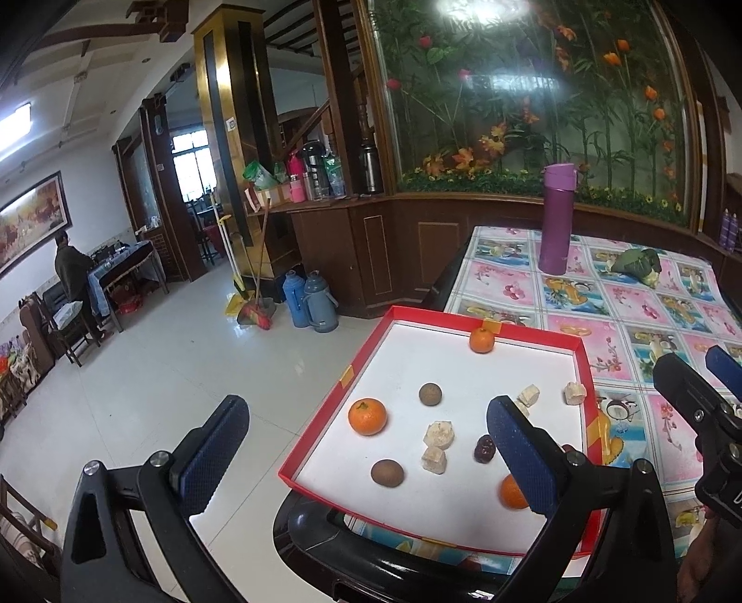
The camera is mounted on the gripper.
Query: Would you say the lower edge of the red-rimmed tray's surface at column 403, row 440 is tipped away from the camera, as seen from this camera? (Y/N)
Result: N
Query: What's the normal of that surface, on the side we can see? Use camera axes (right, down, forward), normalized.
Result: [-0.09, -0.85, -0.52]
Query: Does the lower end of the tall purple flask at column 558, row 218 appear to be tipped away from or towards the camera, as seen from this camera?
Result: away
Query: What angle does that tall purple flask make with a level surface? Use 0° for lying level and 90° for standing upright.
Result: 86°
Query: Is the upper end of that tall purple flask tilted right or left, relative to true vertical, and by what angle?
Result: left by 4°
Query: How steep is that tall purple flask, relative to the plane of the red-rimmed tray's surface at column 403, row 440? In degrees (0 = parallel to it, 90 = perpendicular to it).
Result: 87°
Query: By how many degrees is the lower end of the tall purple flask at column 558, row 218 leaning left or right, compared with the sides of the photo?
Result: left by 4°
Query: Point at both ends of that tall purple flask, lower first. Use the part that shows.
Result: column 551, row 274 and column 559, row 161
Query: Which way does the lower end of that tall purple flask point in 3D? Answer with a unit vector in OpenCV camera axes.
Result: [0.14, 0.86, 0.50]
